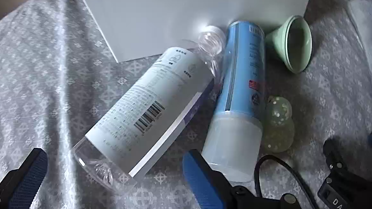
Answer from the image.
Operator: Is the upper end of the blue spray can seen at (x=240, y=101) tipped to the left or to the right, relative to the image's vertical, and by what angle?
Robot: 7 degrees to the right
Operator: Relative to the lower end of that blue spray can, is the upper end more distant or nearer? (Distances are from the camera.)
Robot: More distant
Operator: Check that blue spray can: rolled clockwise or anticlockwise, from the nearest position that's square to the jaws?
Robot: Clockwise
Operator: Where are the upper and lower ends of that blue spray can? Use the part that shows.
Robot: (x=242, y=21) and (x=223, y=179)
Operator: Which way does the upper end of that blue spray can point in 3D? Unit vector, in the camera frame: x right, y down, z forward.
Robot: [0.25, -0.85, 0.45]
